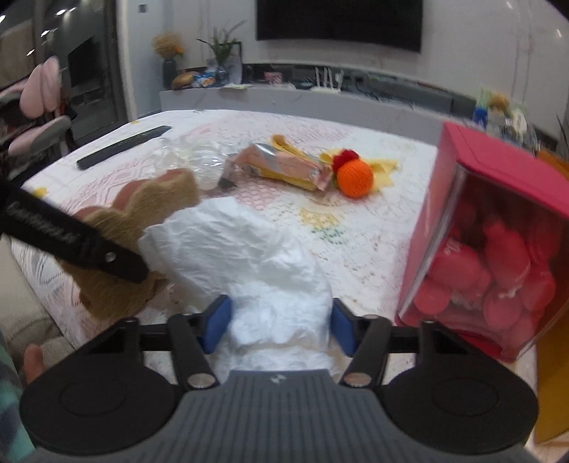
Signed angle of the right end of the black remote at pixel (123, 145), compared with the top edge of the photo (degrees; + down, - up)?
-24
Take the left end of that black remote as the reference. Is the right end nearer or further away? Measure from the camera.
Further away
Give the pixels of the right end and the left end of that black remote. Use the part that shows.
(171, 126) and (78, 167)
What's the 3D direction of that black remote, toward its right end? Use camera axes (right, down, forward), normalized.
(0.61, -0.48, 0.63)
